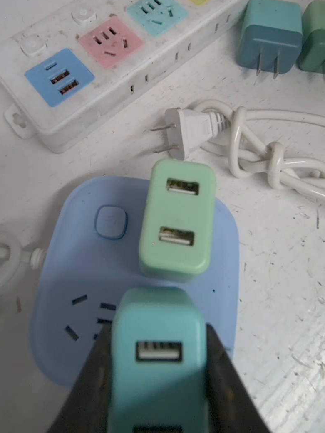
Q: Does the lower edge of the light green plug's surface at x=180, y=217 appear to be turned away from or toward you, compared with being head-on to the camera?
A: toward
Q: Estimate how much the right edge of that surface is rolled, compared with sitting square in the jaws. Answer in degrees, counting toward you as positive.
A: 0
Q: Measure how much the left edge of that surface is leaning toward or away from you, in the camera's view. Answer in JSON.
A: {"direction": "toward", "degrees": 6}
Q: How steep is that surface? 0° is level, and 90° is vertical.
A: 1°
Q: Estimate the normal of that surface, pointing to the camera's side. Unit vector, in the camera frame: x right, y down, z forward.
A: [0.04, -0.23, -0.97]
